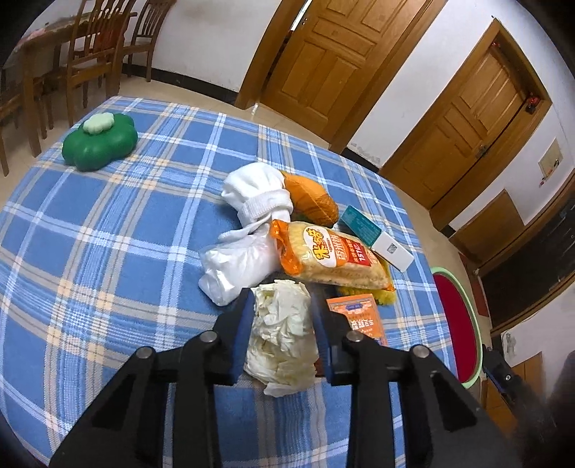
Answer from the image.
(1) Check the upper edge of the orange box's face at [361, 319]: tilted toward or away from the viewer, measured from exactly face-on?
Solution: away
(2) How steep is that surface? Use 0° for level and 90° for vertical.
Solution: 1°
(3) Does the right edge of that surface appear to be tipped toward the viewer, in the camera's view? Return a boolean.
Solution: false
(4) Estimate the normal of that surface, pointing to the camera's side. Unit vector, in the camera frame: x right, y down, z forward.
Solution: [0.42, -0.58, -0.70]
